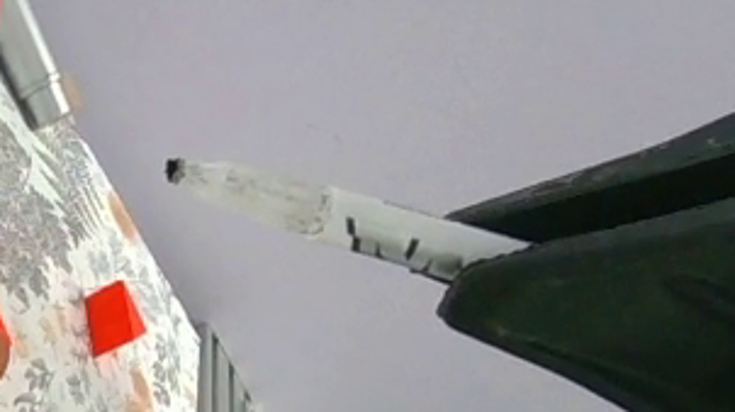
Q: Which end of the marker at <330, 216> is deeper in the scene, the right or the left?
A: Right
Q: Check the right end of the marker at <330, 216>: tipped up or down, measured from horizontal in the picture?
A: Down
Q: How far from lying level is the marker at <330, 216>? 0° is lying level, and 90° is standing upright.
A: 39°
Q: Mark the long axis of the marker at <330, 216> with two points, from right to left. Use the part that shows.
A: <512, 269> and <165, 168>
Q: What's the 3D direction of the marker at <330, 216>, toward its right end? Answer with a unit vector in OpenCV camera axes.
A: x=0.87, y=0.31, z=0.39
